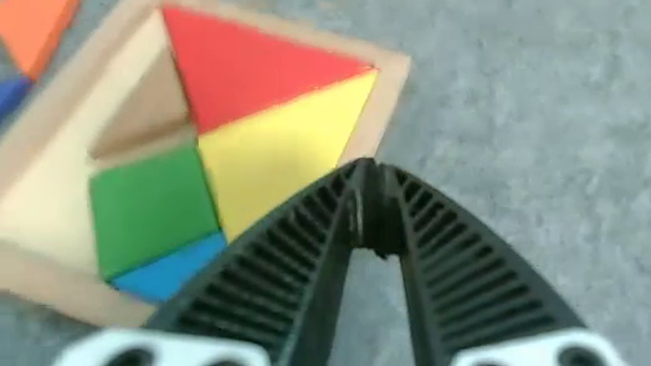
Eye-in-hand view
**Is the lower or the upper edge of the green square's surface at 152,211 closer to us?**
the lower edge

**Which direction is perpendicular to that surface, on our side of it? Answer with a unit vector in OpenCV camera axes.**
[-0.06, -0.40, -0.92]

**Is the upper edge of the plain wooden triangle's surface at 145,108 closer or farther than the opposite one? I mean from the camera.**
farther

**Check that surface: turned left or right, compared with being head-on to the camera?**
left

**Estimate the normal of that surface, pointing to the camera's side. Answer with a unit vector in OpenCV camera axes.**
[-0.18, -0.50, -0.85]

